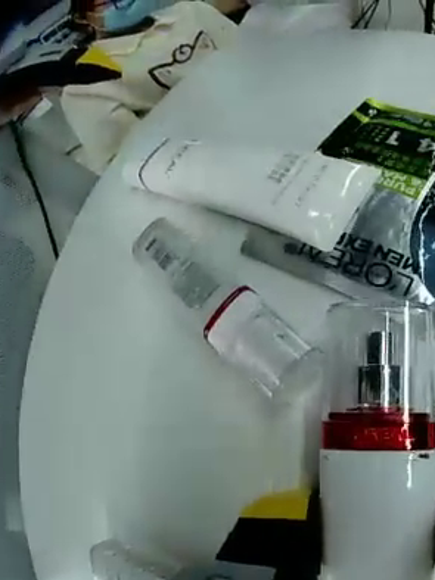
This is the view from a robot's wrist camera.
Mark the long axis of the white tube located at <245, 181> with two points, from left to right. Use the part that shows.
<125, 162> and <364, 215>

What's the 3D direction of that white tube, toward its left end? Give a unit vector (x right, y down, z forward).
[-0.80, -0.32, 0.50]

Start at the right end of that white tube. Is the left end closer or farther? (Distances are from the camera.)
Farther.

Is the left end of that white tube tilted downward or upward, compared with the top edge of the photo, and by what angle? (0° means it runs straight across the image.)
Upward by 12°.

